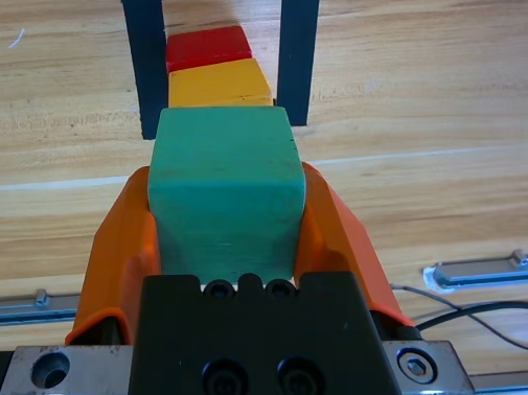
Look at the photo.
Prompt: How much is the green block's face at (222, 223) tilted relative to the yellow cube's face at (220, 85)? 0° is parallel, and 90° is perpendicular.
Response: 84°

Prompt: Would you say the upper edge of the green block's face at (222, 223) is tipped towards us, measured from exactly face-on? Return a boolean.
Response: true

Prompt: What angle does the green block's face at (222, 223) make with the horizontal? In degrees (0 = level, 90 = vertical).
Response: 4°

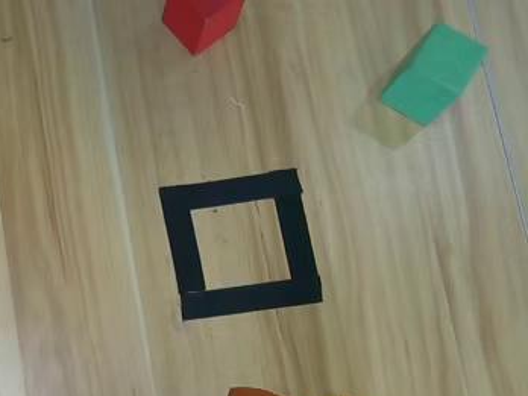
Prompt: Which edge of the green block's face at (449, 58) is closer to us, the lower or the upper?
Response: lower

